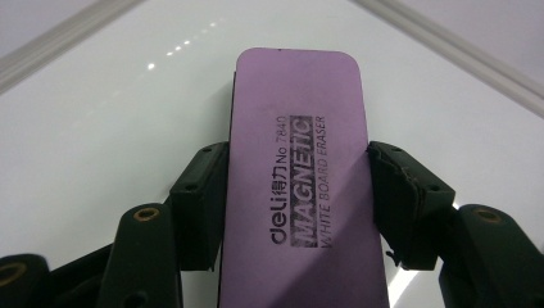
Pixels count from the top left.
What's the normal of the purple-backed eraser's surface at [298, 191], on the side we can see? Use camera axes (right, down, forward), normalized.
(0.04, -0.38, -0.92)

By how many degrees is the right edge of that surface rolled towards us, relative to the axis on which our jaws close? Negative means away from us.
-2

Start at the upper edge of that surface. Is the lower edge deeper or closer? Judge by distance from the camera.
closer

